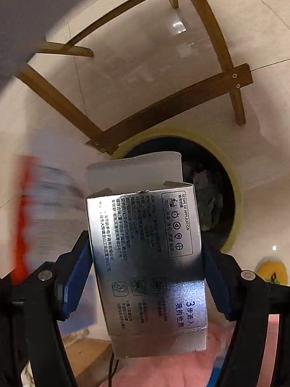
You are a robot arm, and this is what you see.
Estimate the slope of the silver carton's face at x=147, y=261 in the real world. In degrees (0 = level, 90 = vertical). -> 28 deg.
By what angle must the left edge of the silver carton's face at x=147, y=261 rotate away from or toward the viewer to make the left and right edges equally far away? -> Turn it away from the viewer by 3 deg.
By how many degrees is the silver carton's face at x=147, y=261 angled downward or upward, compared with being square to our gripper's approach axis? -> Upward by 25 deg.
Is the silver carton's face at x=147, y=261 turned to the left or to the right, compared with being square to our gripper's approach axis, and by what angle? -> To the right by 2 deg.
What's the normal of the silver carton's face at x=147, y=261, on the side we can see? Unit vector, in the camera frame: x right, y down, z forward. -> x=0.04, y=-0.14, z=-0.99
